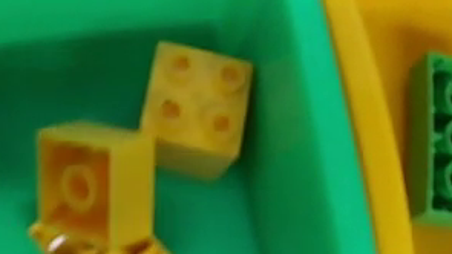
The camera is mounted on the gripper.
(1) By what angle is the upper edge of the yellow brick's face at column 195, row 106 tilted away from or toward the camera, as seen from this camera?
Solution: Away from the camera by 13°
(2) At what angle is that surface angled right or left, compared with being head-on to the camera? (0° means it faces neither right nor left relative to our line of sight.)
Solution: Right by 10°
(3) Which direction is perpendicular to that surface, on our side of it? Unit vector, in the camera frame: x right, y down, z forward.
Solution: x=0.22, y=-0.19, z=-0.96
